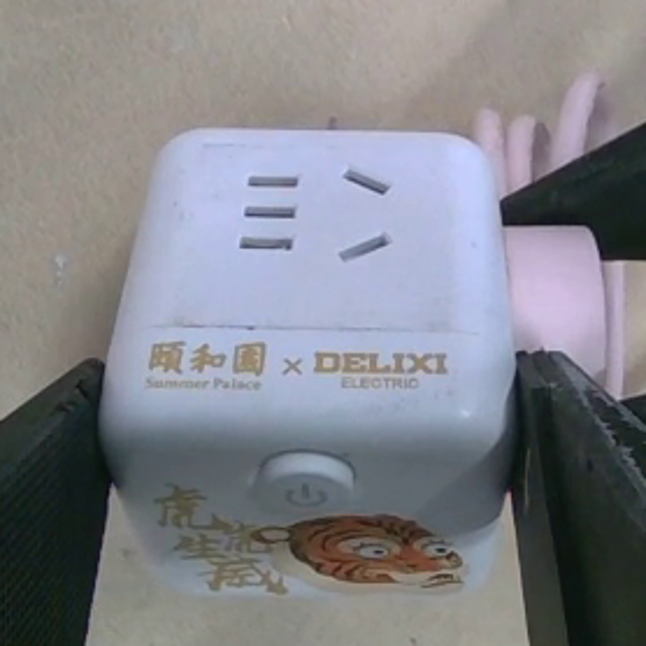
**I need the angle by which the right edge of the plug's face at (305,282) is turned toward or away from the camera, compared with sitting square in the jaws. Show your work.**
Normal (right, down, forward): x=-0.04, y=-0.55, z=-0.84
Line between the fingertips: x=1.00, y=0.01, z=-0.05
Result: 0°

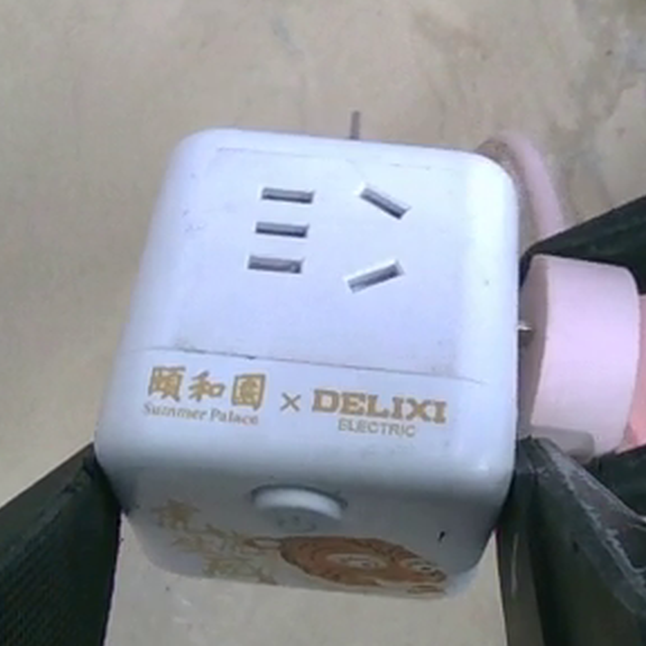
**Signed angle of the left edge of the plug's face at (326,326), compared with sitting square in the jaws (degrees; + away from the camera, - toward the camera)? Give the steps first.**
Normal (right, down, forward): x=0.01, y=-0.52, z=-0.85
Line between the fingertips: x=1.00, y=0.01, z=-0.04
Result: -3

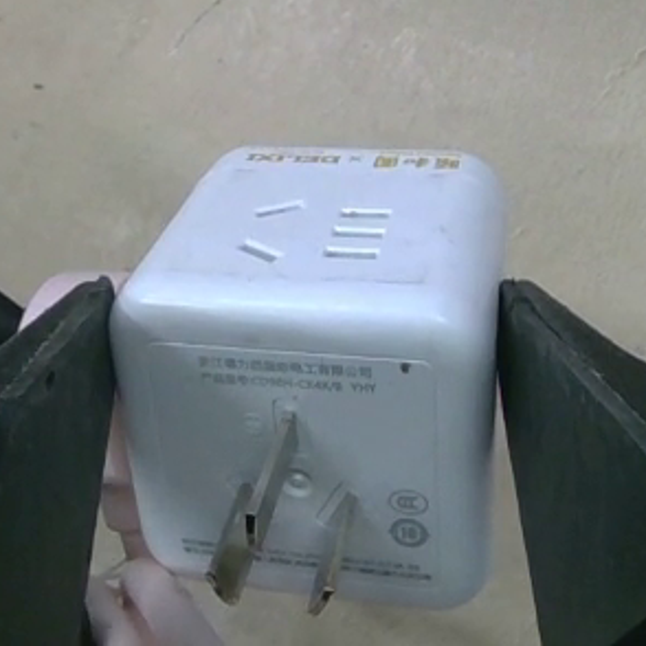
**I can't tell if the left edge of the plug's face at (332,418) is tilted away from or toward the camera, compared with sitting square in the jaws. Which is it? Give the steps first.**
Normal (right, down, forward): x=-0.17, y=0.50, z=-0.85
Line between the fingertips: x=1.00, y=0.00, z=0.00
Result: away

